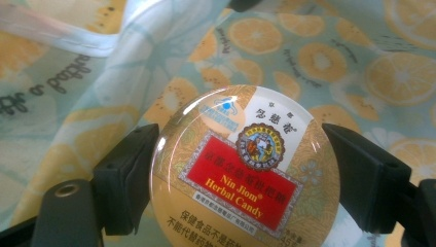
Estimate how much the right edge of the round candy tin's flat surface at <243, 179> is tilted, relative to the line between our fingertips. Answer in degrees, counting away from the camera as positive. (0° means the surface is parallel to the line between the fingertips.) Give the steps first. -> Normal (right, down, forward): (0.03, -0.14, -0.99)
Line between the fingertips: (1.00, 0.00, 0.00)
Result: 2
